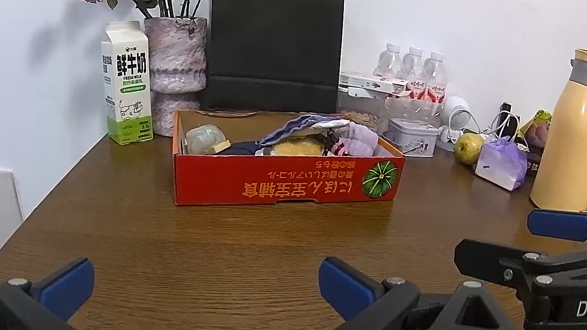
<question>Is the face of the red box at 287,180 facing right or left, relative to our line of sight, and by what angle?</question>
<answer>right by 17°</answer>
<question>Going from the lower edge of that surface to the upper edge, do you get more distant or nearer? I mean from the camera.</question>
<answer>nearer</answer>
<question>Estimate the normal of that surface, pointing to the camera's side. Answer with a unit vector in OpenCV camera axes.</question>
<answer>(0.28, 0.44, -0.85)</answer>
